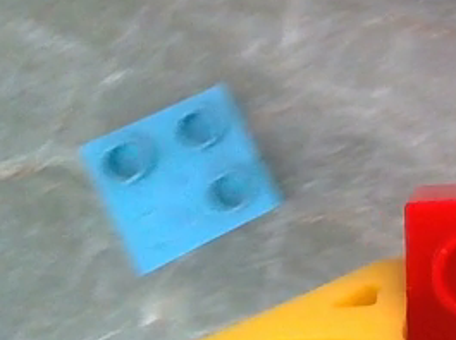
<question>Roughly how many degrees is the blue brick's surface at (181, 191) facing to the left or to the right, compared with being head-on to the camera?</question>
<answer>13° left</answer>
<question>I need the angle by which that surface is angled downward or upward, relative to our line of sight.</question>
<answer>1° up</answer>
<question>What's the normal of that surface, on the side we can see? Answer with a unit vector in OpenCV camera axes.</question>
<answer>[-0.18, -0.04, -0.98]</answer>
